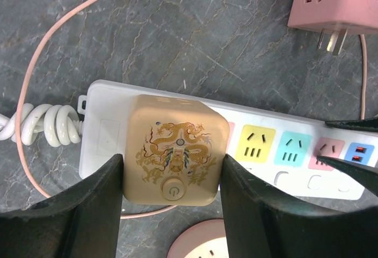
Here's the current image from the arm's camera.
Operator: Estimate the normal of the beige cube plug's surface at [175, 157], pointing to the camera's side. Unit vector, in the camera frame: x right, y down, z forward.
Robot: [0.21, 0.24, -0.95]
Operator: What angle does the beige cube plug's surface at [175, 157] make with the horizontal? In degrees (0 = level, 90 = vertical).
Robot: 5 deg
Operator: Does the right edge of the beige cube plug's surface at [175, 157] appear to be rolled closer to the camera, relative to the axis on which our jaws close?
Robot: No
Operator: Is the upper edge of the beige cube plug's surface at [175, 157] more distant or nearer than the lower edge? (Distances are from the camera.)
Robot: Nearer
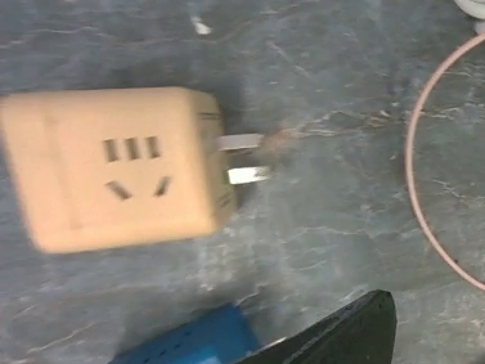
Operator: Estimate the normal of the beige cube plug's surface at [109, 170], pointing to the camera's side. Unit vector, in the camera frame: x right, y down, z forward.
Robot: [-0.12, 0.10, -0.99]
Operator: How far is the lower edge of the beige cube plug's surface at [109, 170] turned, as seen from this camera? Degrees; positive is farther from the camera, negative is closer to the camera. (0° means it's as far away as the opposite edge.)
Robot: 5
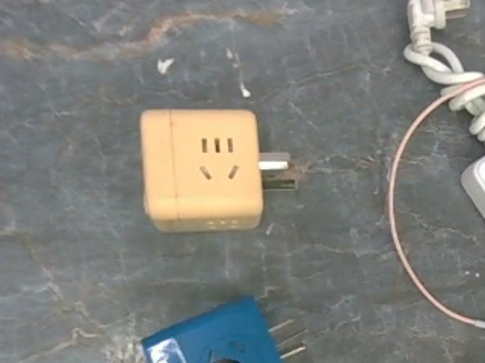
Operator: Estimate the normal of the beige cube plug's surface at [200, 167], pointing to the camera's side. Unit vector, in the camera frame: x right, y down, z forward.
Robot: [0.04, -0.23, -0.97]
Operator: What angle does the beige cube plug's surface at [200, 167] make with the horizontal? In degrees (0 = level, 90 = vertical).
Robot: 1 deg
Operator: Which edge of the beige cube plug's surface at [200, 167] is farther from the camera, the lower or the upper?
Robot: Upper
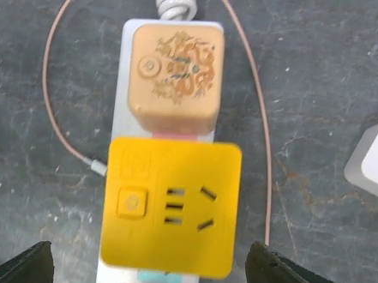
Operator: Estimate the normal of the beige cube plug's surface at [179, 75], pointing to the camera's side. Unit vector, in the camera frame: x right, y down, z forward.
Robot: [-0.01, -0.18, -0.98]
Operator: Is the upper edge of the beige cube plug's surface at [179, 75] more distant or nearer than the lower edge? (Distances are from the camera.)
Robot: More distant
